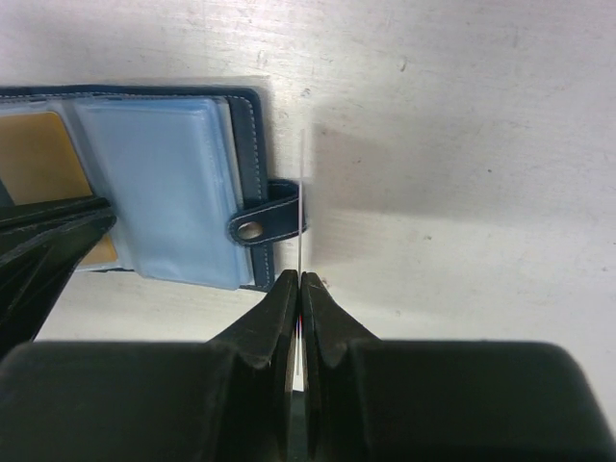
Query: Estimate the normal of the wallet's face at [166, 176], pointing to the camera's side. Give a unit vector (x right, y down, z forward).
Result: x=-0.19, y=0.54, z=-0.82
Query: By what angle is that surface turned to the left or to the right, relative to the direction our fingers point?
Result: to the left by 12 degrees
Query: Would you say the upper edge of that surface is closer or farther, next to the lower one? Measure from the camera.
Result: closer
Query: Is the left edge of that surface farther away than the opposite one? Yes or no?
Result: yes
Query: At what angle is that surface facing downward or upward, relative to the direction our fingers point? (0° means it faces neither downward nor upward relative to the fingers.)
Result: upward by 16 degrees
